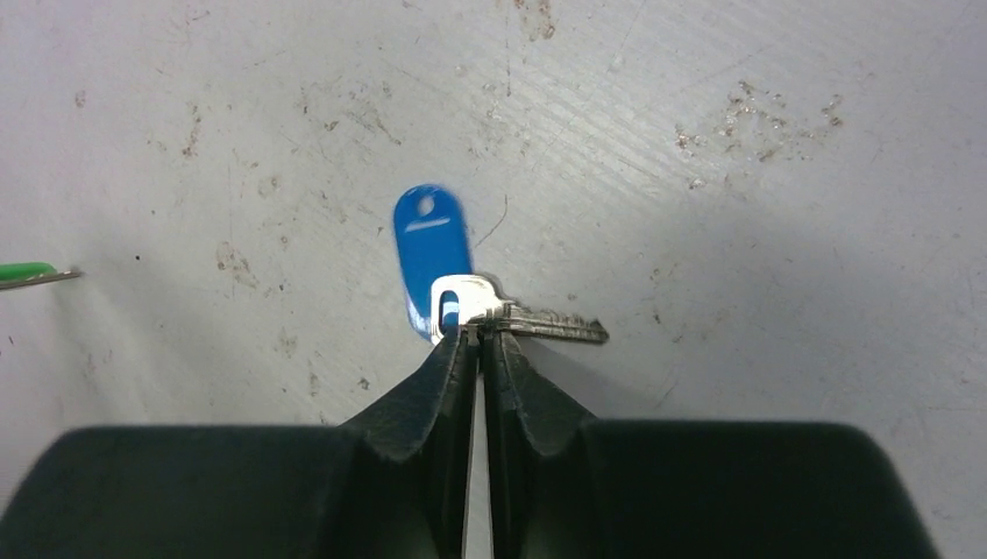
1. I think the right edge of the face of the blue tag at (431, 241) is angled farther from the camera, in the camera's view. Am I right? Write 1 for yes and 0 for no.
0
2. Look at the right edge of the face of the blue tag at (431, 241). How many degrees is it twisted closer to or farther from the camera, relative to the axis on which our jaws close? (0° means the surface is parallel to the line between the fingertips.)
20° closer
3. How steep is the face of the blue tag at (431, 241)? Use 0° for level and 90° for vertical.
2°
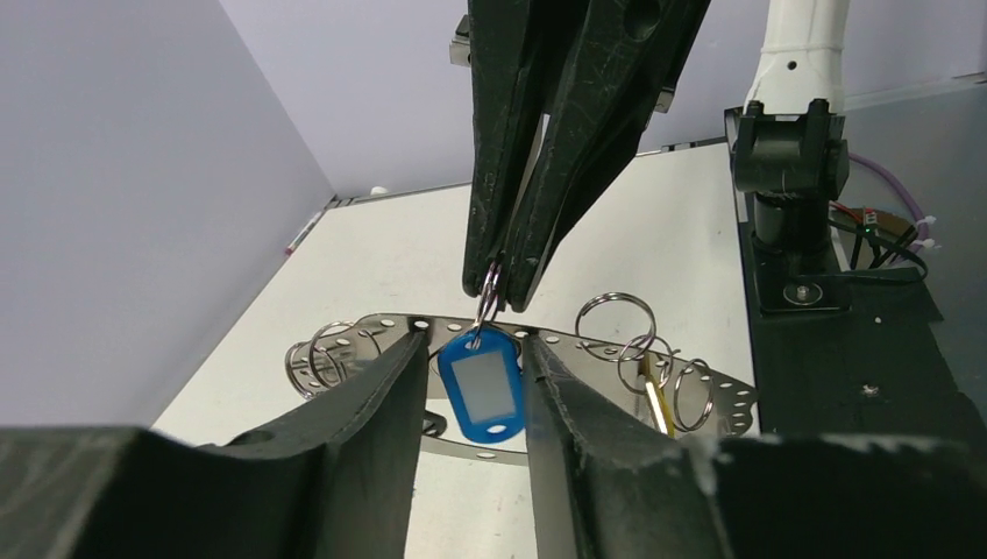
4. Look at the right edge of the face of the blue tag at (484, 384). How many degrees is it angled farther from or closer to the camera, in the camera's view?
1° farther
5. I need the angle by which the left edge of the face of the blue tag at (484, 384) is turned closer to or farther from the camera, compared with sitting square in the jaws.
3° closer
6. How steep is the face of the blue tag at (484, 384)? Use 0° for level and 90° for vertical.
71°
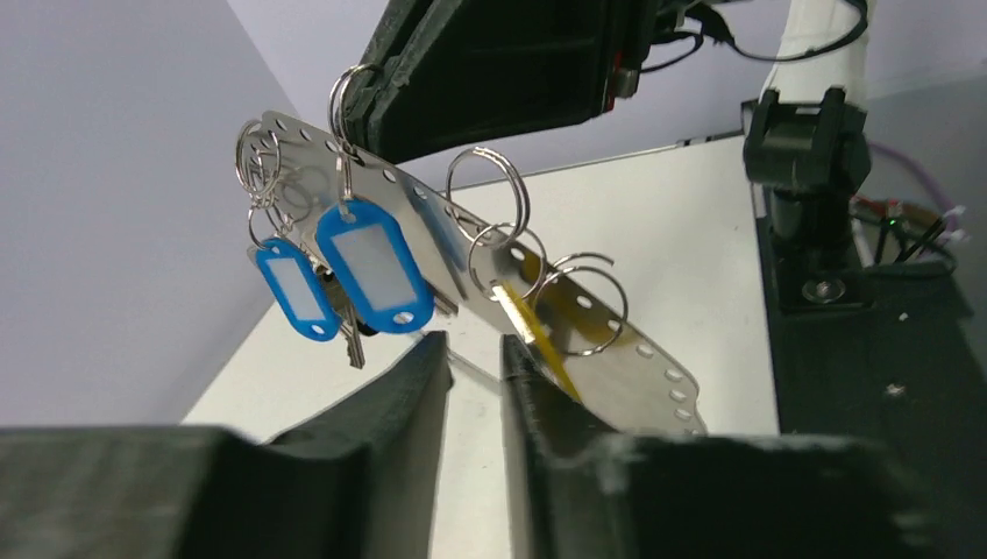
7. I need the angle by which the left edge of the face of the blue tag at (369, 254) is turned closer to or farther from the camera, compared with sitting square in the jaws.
2° farther
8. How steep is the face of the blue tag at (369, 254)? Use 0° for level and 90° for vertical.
83°
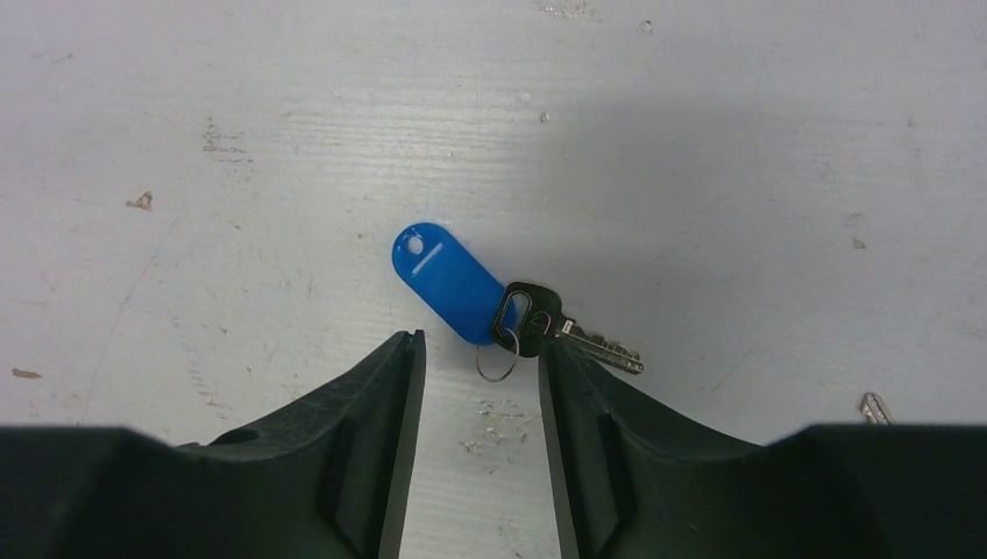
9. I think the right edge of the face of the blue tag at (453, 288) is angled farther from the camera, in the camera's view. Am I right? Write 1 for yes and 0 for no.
0
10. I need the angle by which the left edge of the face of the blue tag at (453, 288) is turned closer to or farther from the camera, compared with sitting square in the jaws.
8° farther
